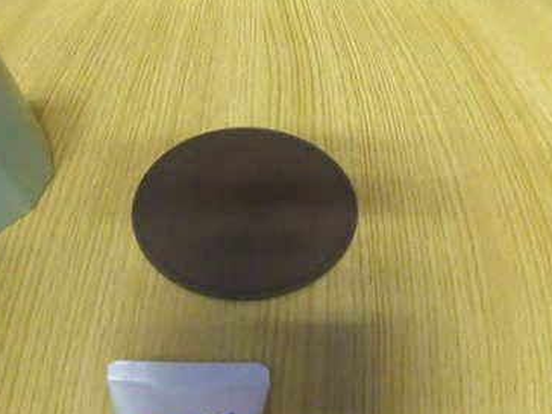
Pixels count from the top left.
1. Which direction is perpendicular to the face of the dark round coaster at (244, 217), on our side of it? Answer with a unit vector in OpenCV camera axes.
x=0.06, y=-0.61, z=-0.79
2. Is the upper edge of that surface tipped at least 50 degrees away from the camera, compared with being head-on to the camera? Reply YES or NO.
NO
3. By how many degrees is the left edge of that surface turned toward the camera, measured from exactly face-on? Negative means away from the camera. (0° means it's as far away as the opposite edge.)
0
